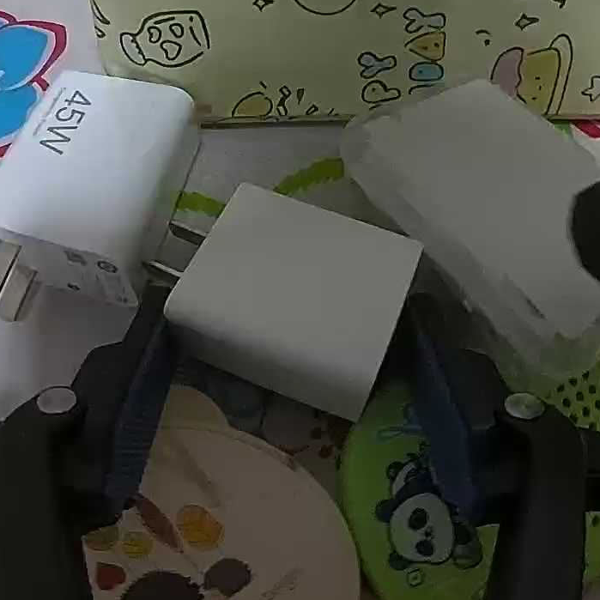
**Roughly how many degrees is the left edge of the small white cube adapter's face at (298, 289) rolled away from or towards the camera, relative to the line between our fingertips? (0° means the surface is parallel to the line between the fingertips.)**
Away from the camera by 1 degree.

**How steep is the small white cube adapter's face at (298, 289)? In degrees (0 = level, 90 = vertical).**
6 degrees.

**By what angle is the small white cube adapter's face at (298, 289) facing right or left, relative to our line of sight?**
Right by 1 degree.

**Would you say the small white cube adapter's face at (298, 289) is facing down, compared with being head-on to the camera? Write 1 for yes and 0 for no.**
0

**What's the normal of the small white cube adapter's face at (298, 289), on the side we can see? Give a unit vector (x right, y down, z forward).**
[0.02, -0.47, -0.89]

